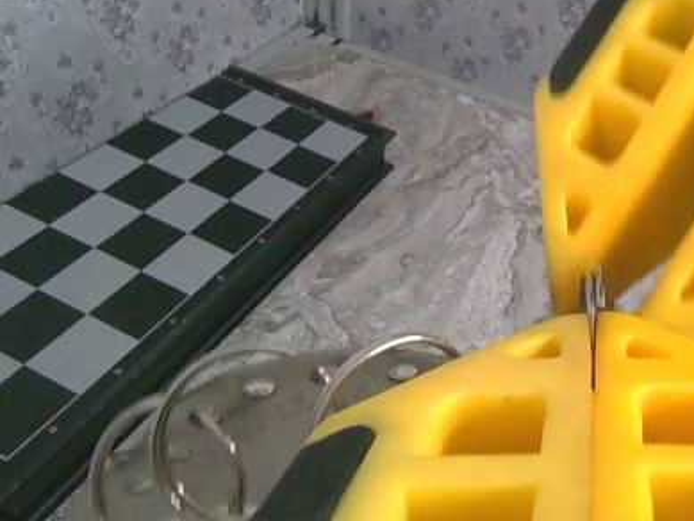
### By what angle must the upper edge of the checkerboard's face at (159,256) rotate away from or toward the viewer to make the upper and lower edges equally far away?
Turn it 43° toward the viewer.

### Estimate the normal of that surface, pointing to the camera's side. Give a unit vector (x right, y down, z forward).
(-0.01, -0.66, -0.75)

